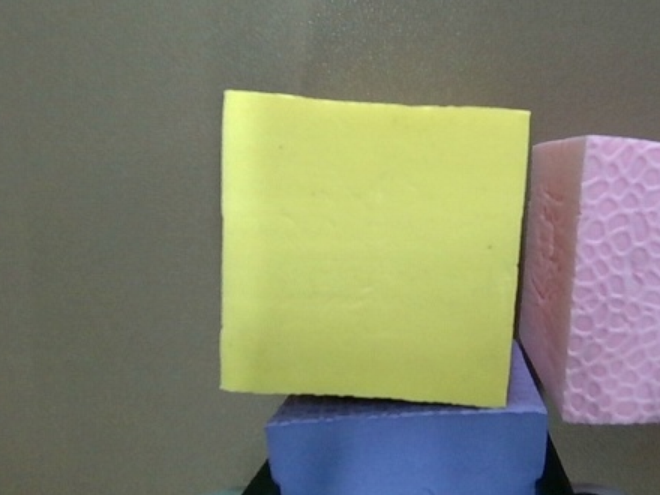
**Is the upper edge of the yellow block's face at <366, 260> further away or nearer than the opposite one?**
nearer

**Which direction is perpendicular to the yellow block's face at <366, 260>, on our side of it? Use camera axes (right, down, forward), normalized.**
x=-0.17, y=0.13, z=-0.98

